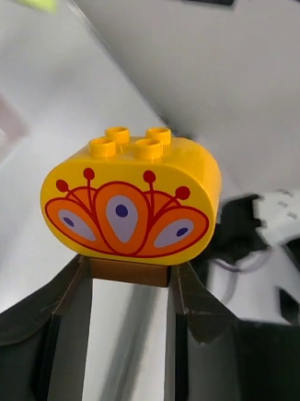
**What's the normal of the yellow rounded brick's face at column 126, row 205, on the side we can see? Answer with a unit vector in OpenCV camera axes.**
x=-0.19, y=0.52, z=-0.83

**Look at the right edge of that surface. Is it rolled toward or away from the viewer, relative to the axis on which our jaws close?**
Toward the viewer

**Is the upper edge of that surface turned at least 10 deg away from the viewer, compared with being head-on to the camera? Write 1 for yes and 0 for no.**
0

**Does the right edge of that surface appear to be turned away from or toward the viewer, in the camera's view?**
Toward the viewer

